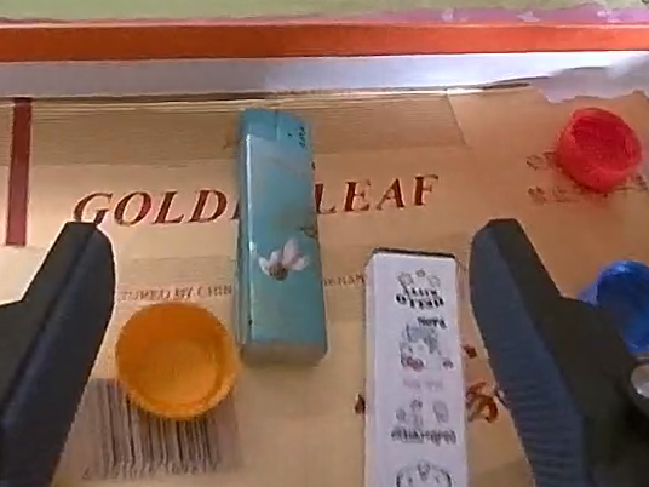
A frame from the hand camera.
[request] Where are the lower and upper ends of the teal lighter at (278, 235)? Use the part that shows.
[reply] (282, 363) and (274, 107)
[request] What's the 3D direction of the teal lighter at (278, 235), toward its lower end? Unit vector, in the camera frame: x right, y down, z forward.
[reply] [0.06, 0.85, -0.53]
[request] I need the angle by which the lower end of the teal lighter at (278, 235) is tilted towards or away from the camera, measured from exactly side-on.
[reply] Towards by 34°
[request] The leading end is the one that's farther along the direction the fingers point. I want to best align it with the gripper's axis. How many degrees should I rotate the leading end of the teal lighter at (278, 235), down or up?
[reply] Turn it down by 27°
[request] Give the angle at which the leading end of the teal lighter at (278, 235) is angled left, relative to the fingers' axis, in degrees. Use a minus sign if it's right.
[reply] 2
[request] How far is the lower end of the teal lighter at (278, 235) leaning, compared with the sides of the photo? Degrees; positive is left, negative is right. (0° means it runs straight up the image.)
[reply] -2
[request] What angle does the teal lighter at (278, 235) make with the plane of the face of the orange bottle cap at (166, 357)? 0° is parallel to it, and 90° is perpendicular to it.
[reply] 21°
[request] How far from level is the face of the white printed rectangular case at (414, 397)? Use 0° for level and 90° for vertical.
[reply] 2°
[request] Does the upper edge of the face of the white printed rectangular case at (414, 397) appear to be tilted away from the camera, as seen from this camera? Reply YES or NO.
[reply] YES
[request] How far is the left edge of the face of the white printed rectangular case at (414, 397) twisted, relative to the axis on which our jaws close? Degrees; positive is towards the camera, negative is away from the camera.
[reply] 10
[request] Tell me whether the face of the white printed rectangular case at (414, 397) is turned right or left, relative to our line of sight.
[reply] Right
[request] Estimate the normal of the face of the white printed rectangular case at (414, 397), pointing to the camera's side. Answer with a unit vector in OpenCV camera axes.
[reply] [0.21, -0.47, -0.86]
